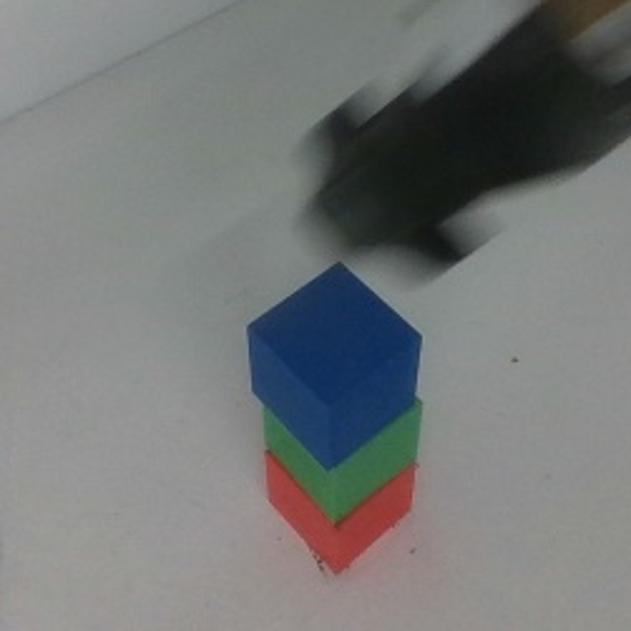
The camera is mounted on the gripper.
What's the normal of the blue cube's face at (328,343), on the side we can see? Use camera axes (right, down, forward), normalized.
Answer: [-0.01, -0.52, -0.86]
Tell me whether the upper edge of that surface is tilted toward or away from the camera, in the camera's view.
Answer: away
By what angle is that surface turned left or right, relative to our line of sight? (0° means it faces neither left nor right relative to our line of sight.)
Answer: 0°
